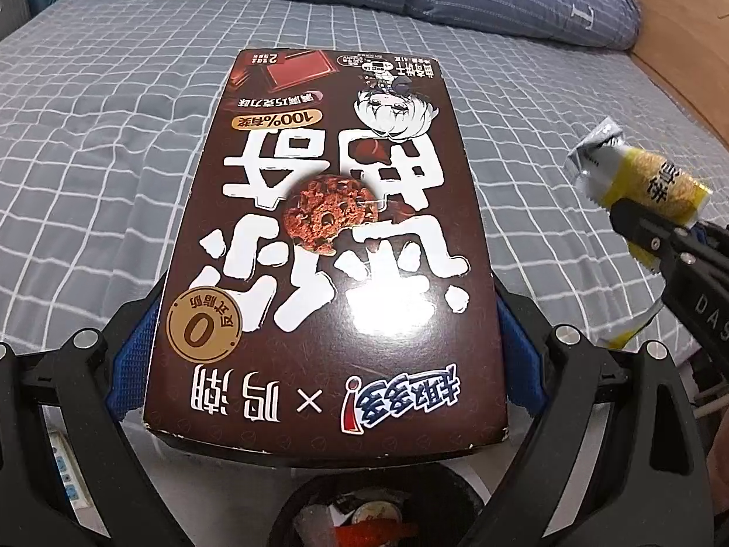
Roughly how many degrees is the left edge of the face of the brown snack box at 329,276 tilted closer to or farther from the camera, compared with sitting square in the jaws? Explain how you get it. Normal (right, down, forward): [0.11, -0.37, -0.92]
Line between the fingertips: [0.99, -0.01, 0.12]
Result: 0 deg
